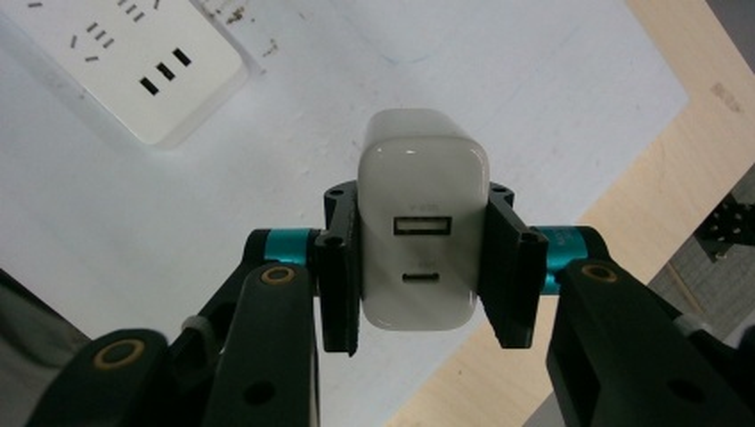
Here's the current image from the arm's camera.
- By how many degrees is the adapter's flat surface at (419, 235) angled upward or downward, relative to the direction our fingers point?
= 0 deg
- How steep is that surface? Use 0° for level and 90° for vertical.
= 17 deg
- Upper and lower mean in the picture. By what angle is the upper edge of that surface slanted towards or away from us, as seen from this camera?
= 22 deg towards us
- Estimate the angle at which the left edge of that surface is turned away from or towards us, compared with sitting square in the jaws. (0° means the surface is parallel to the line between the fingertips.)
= 1 deg towards us
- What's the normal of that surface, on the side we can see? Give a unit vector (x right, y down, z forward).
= (0.02, 0.31, -0.95)
